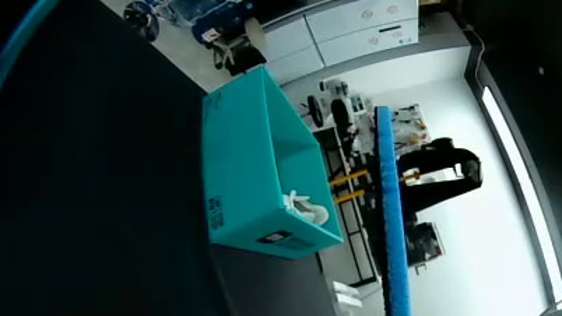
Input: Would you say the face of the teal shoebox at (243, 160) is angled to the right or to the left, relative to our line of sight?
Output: Left.
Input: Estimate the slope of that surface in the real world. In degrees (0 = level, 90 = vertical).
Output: 90°.
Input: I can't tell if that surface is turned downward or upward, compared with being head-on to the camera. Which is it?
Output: Up.
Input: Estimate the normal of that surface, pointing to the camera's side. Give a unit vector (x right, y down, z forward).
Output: x=-0.43, y=-0.39, z=-0.82
